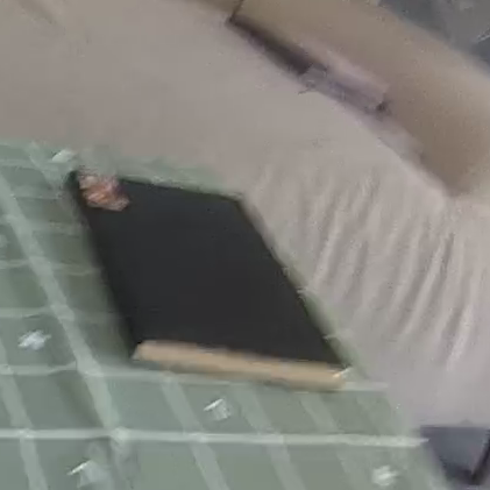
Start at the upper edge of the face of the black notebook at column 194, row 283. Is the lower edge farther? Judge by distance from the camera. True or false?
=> False.
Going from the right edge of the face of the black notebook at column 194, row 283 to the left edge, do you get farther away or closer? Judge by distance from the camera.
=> Closer.
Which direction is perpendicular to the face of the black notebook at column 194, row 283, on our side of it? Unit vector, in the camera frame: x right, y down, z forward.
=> x=0.32, y=-0.85, z=-0.42
